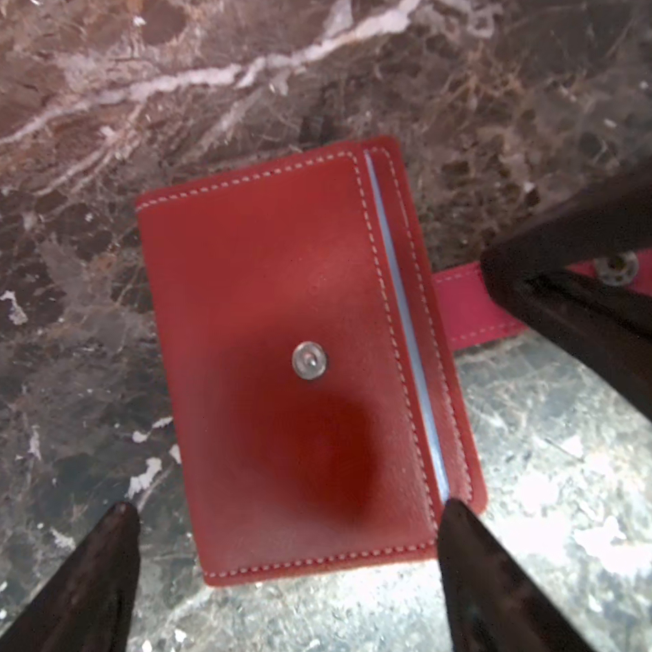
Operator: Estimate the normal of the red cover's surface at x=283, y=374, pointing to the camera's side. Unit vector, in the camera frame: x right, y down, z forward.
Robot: [-0.07, 0.09, -0.99]
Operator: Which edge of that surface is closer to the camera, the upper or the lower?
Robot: The upper edge
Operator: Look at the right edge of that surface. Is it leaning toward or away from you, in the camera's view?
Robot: Toward me
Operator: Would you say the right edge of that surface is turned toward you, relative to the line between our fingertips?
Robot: Yes
